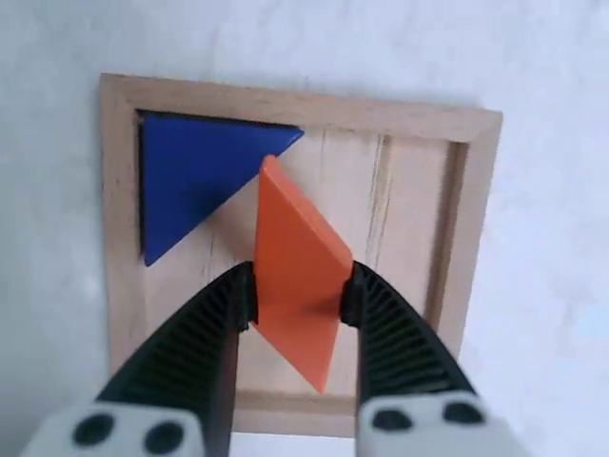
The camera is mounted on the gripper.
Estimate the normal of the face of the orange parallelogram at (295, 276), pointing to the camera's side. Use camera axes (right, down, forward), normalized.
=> [-0.13, 0.46, -0.88]
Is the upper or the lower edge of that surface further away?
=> The lower edge
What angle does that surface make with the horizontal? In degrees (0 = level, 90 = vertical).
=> 17°
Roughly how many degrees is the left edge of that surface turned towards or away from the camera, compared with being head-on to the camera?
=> Away from the camera by 11°
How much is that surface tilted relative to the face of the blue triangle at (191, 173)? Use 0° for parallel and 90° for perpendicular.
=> 19°
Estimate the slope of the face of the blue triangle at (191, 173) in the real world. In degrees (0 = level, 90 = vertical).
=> 2°
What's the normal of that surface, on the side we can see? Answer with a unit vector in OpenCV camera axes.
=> [0.00, 0.18, -0.98]
